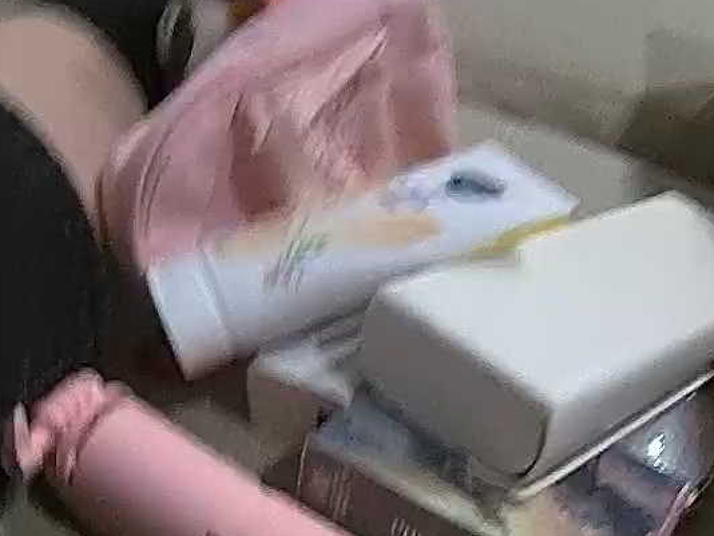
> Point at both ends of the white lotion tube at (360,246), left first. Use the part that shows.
(164,334) and (559,165)
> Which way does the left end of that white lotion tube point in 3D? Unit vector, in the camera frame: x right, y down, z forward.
(-0.85, 0.37, -0.37)
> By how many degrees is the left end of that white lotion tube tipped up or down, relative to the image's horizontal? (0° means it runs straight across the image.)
23° down
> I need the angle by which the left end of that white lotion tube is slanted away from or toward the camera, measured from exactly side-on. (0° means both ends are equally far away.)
23° toward the camera
